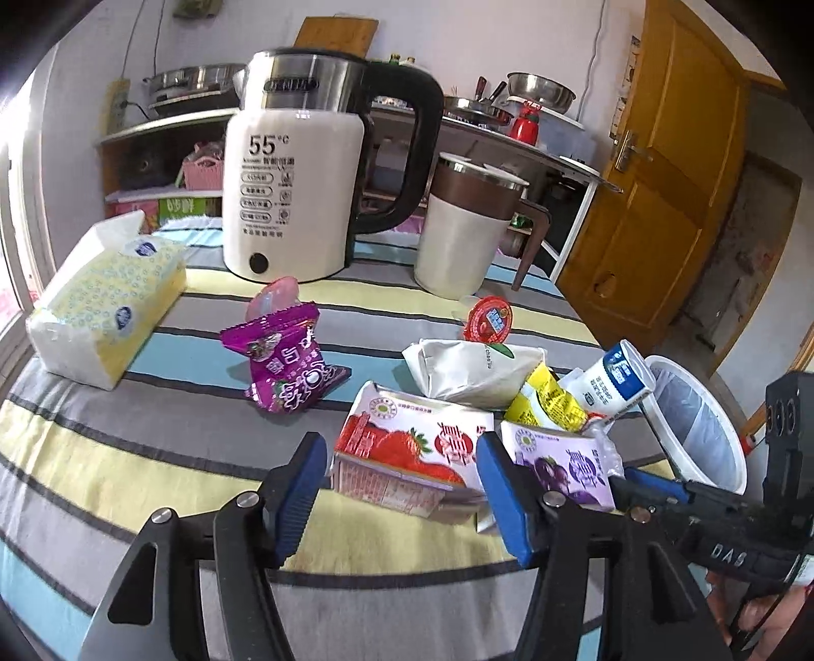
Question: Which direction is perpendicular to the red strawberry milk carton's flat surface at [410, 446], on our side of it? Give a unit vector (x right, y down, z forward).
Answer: x=0.20, y=-0.83, z=-0.52

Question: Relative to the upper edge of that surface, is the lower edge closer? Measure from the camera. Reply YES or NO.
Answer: YES

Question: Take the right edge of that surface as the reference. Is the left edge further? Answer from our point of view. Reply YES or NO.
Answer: NO

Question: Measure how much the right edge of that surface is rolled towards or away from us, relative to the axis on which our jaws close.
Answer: Away from us by 10 degrees

